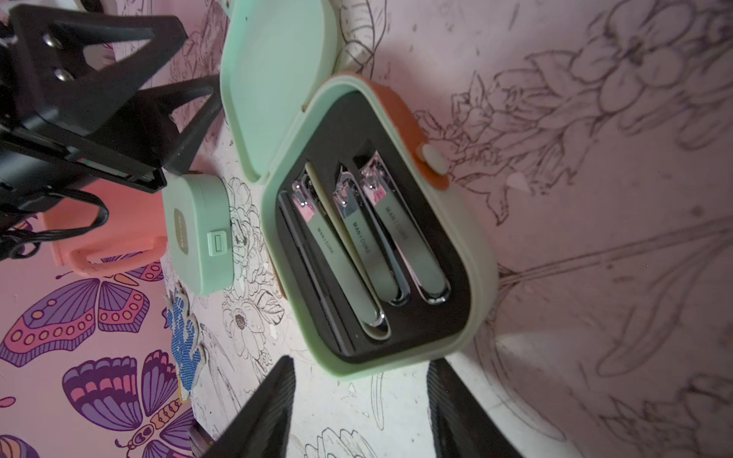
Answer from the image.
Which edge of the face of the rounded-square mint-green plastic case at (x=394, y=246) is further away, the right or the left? The left edge
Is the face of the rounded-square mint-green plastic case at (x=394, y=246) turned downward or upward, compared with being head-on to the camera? Downward
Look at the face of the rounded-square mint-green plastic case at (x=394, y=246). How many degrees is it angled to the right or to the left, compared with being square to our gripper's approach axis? 40° to the left
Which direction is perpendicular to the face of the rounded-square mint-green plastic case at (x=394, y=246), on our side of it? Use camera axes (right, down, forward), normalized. (-0.62, 0.15, -0.77)
